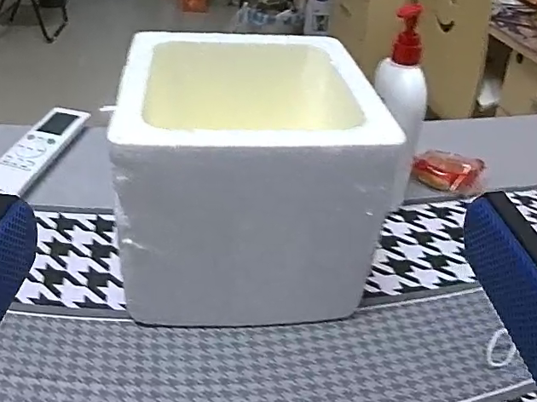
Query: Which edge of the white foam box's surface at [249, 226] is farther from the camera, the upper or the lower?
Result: lower
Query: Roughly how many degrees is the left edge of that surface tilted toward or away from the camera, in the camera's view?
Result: toward by 8°
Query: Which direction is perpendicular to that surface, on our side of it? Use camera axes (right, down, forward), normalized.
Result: x=0.13, y=0.61, z=-0.78
